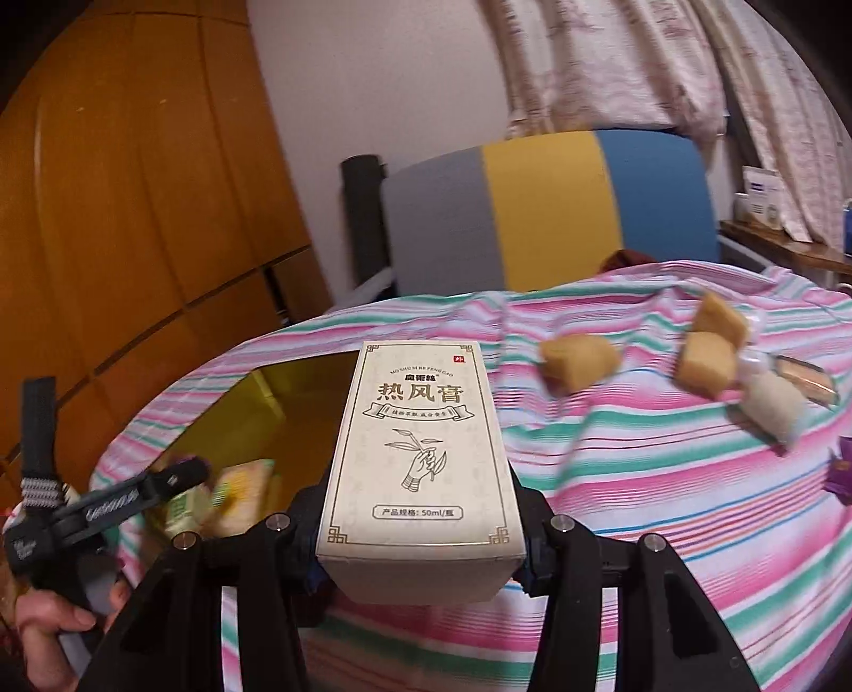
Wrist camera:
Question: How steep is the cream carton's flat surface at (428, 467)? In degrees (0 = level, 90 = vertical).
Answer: 18 degrees.

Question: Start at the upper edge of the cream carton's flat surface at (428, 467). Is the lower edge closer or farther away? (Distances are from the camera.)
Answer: Closer.

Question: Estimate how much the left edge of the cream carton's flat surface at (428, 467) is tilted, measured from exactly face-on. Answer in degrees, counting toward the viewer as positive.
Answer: 2

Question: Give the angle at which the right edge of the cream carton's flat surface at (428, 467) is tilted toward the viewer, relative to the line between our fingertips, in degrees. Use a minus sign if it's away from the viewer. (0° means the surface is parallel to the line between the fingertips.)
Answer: 0

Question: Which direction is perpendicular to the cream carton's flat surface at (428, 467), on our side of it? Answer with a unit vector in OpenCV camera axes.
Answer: (0.02, -0.83, -0.55)

